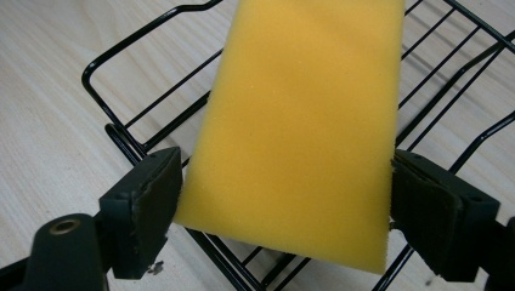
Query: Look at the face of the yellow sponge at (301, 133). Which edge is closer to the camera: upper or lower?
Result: The lower edge
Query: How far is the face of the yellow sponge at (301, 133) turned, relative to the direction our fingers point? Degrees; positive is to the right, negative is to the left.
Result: -3
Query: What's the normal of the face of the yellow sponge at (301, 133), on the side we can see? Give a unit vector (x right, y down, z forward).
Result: x=-0.04, y=-0.16, z=-0.99
